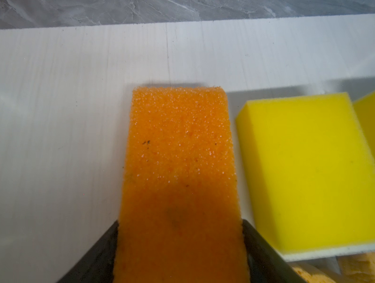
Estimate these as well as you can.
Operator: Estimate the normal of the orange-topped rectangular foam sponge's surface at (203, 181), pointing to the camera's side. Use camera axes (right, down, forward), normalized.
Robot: [0.04, -0.35, -0.94]
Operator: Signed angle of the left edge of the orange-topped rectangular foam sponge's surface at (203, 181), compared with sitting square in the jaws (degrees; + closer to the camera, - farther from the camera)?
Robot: -1
